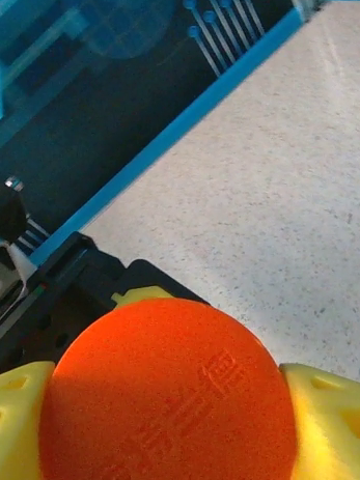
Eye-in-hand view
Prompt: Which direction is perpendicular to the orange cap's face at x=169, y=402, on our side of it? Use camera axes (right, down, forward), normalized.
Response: x=0.01, y=-0.51, z=-0.86

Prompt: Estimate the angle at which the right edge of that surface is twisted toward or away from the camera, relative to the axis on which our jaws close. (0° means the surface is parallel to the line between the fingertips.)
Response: 0 degrees

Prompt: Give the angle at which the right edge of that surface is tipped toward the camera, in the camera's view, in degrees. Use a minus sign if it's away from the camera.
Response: 0

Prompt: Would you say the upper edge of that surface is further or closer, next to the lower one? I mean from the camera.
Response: Further

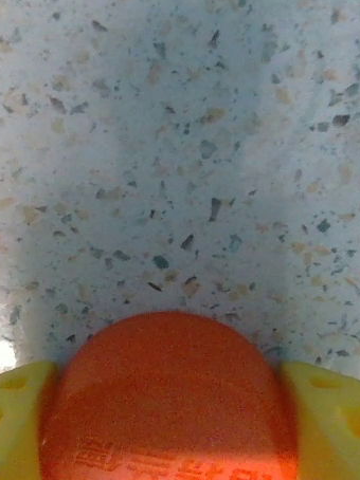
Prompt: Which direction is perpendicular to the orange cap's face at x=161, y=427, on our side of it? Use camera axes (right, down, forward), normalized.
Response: x=0.03, y=0.25, z=-0.97

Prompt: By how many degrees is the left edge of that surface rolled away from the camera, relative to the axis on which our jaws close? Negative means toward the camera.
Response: 0

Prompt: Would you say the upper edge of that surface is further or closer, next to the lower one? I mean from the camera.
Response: Closer

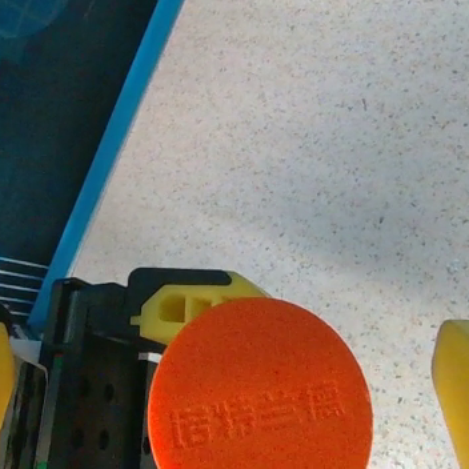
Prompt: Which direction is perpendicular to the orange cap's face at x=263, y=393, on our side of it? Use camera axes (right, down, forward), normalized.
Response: x=-0.01, y=-0.28, z=-0.96

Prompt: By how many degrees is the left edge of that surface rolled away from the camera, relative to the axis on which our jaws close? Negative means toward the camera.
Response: 2

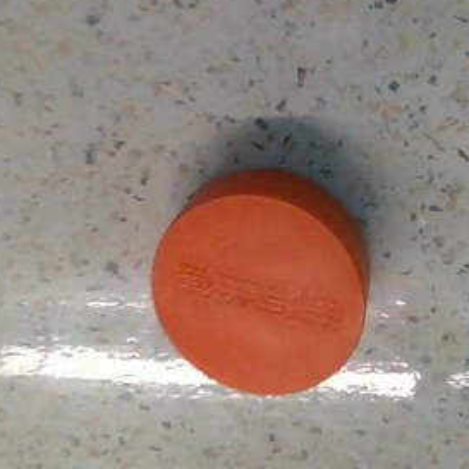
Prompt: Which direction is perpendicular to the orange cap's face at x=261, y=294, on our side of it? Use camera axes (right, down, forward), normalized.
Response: x=-0.24, y=0.38, z=-0.89

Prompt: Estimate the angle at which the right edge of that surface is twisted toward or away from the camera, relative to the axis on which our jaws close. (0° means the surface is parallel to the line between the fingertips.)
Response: 15 degrees toward

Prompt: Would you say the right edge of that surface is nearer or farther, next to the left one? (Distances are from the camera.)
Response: Nearer

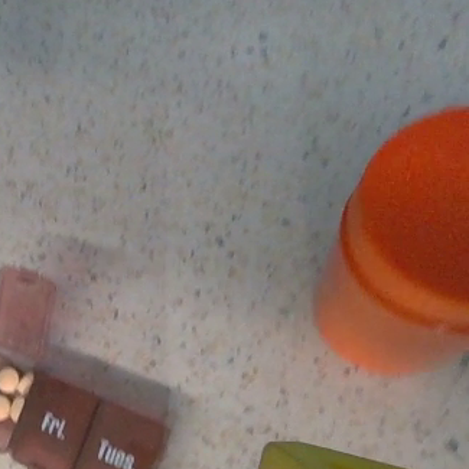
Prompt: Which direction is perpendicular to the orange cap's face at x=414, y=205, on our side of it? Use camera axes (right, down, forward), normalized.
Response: x=-0.07, y=-0.34, z=-0.94

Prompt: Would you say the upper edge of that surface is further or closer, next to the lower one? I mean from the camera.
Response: Further

